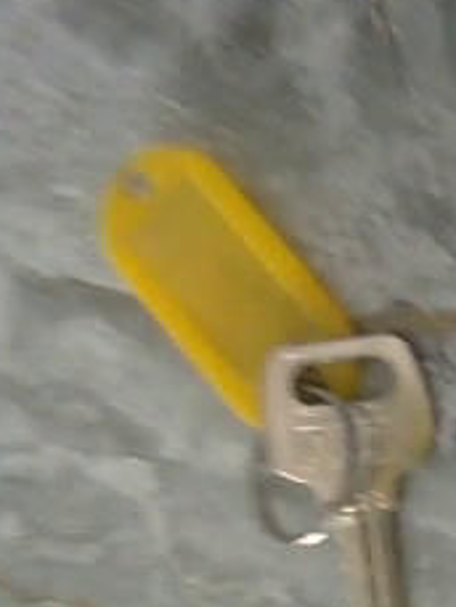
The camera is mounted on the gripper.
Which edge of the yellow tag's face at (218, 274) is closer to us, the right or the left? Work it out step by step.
Normal (right, down, forward): [-0.50, 0.01, -0.87]
Result: right

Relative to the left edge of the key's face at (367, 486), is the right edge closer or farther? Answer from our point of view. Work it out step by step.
Normal (right, down, forward): [-0.51, 0.05, -0.86]
Result: closer

